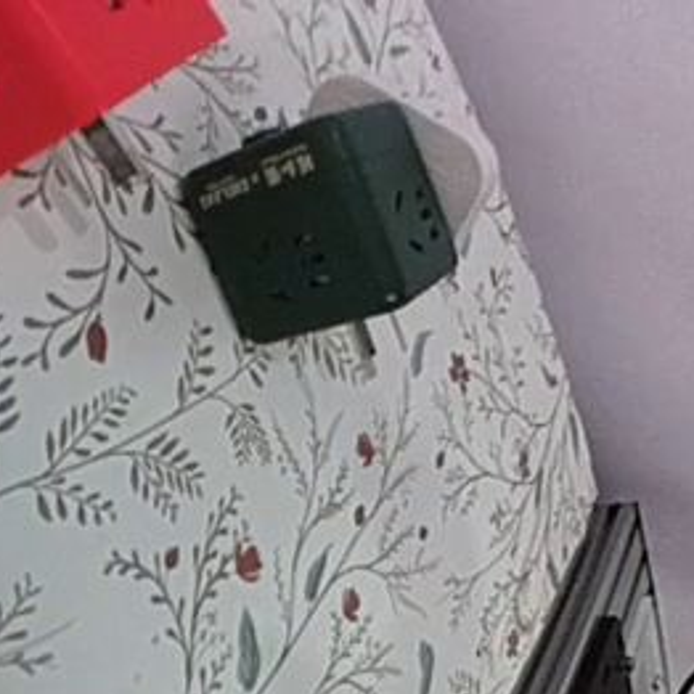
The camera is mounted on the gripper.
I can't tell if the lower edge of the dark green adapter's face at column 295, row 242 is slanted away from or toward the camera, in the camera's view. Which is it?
away
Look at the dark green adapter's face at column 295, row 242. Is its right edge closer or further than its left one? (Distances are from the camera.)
closer
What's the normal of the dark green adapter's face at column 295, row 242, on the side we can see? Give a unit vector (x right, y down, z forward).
x=-0.37, y=0.39, z=-0.85
